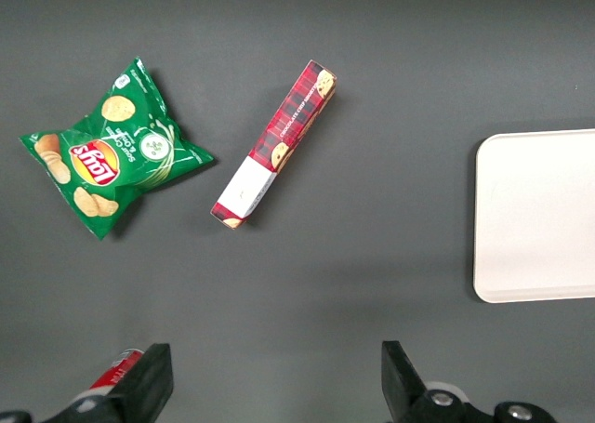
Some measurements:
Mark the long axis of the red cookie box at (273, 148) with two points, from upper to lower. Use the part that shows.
(326, 68) and (223, 223)
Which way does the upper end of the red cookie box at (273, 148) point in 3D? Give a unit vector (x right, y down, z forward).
(0.57, -0.82, -0.07)
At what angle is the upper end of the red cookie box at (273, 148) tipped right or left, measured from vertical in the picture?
Right by 34°.
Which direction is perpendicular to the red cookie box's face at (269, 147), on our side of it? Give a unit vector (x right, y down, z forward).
(0.01, 0.10, -1.00)
